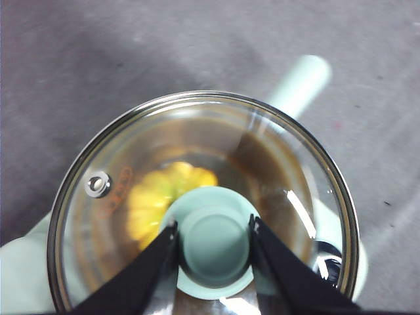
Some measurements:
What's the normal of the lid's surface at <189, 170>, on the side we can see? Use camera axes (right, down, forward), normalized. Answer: [0.04, -0.14, -0.99]
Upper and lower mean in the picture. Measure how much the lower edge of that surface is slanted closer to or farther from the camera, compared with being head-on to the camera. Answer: Closer by 6 degrees.
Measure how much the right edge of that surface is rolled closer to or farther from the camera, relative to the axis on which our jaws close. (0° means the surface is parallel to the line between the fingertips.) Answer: Farther by 3 degrees.
